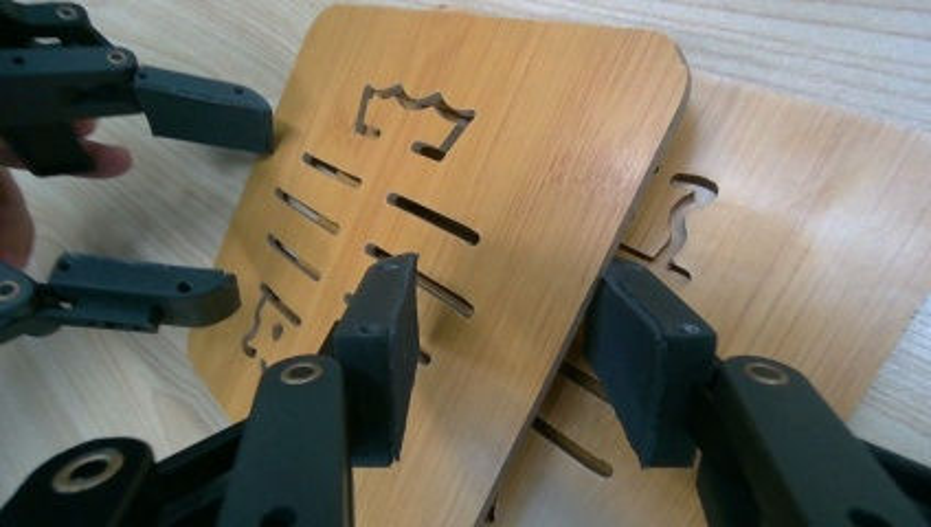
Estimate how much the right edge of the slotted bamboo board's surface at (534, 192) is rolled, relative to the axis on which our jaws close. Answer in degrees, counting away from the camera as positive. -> -34
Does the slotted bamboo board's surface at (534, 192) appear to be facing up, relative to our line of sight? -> Yes.
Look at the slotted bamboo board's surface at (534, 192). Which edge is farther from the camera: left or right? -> Left.
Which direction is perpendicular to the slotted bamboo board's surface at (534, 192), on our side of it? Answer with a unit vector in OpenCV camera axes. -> [-0.55, -0.17, -0.82]
